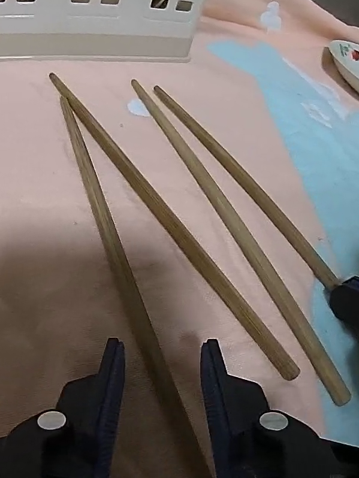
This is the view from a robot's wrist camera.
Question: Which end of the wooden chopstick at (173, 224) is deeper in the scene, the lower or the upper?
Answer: Upper.

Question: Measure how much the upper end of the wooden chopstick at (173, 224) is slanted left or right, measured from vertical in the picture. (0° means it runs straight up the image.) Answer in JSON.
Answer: {"direction": "left", "degrees": 39}

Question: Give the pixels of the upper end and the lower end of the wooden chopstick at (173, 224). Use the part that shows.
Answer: (48, 74) and (294, 378)

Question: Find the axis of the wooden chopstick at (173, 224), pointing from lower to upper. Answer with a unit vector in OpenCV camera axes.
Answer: [-0.58, -0.73, 0.37]

